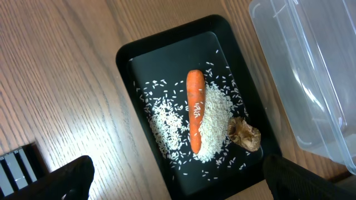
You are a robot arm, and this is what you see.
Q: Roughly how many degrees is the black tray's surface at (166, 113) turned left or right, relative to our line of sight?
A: right by 3 deg
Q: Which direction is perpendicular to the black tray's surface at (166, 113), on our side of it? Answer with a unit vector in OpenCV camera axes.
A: x=0.12, y=-0.04, z=-0.99
